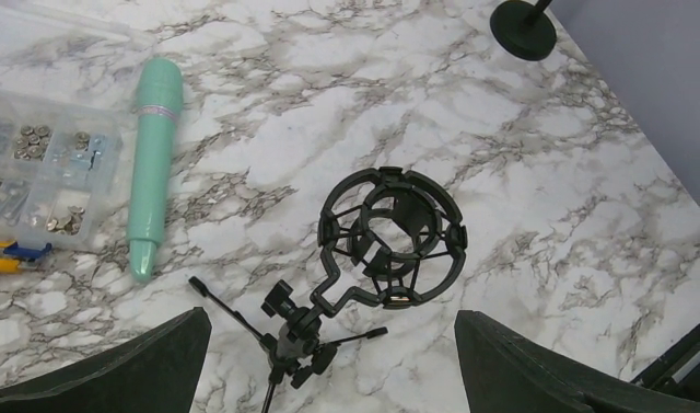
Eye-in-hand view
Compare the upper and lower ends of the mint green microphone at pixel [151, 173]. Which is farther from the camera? The upper end.
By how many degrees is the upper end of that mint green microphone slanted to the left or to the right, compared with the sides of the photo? To the right by 7 deg.
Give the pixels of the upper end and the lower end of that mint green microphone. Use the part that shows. [165, 59] and [139, 281]
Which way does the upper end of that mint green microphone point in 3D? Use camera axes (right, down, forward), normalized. x=-0.02, y=-0.91, z=0.40
